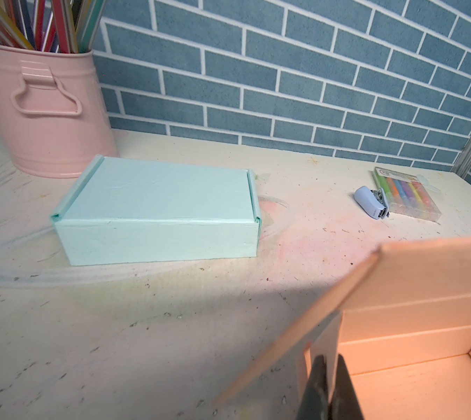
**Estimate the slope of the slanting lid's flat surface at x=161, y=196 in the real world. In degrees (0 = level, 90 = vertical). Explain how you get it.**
Normal (right, down, forward): (0.04, -0.81, -0.58)
Up: (0.04, -0.82, -0.58)
Result: 0°.

